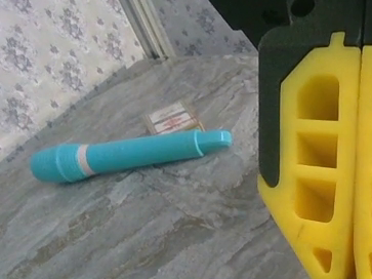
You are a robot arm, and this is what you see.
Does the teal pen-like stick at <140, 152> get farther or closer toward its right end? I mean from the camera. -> Closer
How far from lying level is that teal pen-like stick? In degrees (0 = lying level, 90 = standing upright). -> 3°
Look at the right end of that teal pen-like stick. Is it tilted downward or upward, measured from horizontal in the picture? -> Upward
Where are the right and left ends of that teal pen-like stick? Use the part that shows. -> <231, 138> and <31, 169>
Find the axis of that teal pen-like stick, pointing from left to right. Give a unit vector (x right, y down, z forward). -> [0.93, -0.17, -0.31]
